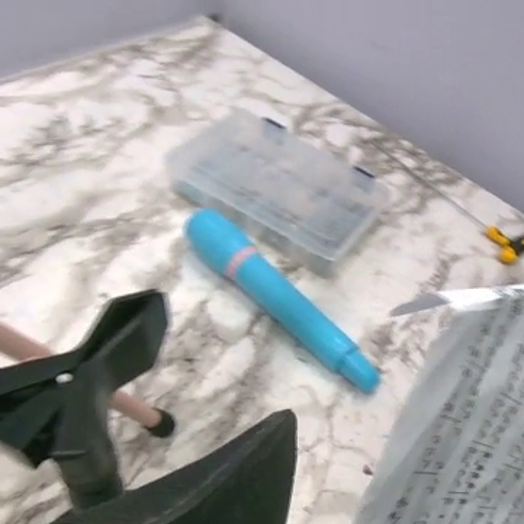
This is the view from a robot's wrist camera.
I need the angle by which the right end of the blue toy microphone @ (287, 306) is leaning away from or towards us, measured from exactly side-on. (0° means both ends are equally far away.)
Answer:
21 degrees towards
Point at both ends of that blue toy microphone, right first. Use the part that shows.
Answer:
(376, 387) and (190, 216)
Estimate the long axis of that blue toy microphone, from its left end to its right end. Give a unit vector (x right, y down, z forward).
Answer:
x=0.66, y=0.62, z=-0.42
